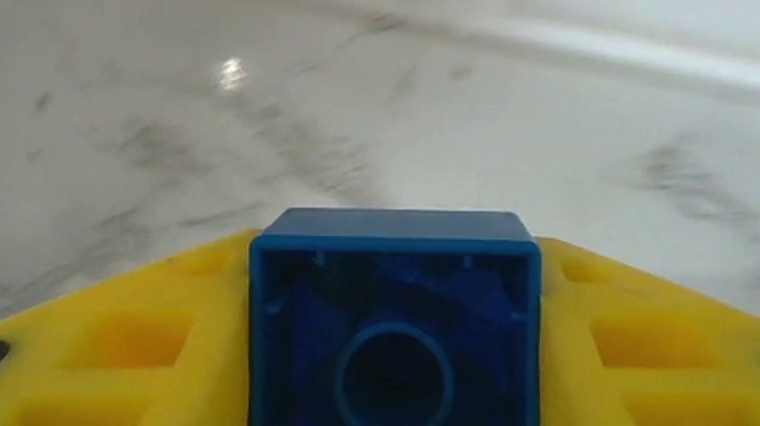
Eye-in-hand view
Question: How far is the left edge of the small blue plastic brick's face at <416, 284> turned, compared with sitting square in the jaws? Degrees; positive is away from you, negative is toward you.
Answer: 6

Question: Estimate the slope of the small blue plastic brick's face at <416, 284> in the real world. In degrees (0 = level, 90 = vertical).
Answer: 12 degrees

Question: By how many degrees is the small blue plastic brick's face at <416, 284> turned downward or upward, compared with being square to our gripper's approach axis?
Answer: up by 27 degrees

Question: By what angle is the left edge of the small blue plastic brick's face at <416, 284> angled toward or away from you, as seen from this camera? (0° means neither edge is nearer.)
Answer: away by 5 degrees

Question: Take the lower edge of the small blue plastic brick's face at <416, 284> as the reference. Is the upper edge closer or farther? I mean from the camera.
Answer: closer

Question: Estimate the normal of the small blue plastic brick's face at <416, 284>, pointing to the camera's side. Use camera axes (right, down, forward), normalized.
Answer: [-0.12, 0.24, -0.96]

